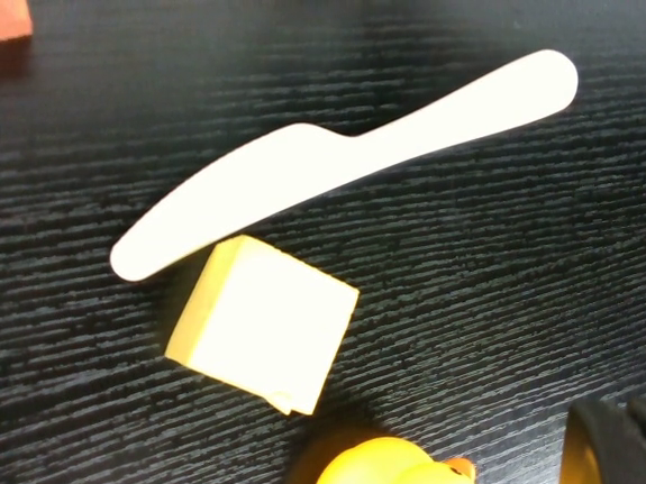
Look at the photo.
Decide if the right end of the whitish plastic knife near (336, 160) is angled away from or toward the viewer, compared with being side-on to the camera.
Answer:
Away.
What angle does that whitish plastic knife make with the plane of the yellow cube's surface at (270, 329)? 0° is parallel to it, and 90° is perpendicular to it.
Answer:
0°.
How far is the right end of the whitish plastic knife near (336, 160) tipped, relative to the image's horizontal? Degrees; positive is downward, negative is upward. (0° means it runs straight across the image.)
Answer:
-19
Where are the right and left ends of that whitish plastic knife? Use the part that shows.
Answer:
(577, 75) and (101, 242)
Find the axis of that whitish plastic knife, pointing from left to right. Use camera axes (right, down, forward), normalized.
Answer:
x=0.85, y=-0.35, z=0.39
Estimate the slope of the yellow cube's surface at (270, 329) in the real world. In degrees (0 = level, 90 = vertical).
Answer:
0°.
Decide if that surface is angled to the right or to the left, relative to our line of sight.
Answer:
Right.
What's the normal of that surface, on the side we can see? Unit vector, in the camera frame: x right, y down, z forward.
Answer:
x=0.37, y=-0.12, z=-0.92
